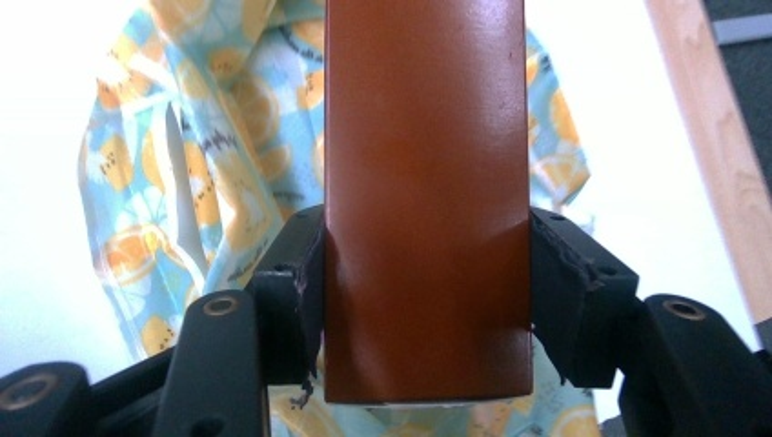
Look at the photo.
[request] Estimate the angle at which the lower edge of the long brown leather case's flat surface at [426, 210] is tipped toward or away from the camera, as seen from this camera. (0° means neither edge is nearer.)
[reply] Toward by 6°.
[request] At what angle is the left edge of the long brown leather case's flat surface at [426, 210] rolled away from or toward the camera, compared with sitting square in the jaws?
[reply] Toward by 1°.
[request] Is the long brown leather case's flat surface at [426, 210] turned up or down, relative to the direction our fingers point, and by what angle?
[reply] Up by 22°.
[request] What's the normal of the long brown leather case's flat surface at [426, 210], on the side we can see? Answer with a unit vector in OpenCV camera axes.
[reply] [0.02, -0.08, -1.00]
